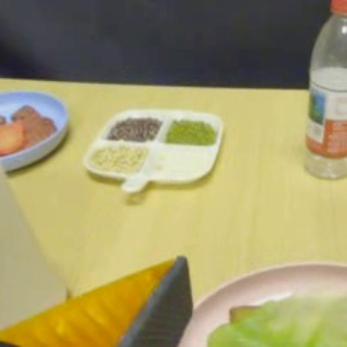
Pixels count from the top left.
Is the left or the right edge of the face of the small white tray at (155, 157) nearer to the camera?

Right

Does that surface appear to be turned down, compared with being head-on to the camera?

No

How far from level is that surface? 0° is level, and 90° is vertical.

1°

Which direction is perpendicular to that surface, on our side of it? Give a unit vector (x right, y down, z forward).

(-0.07, -0.78, -0.62)

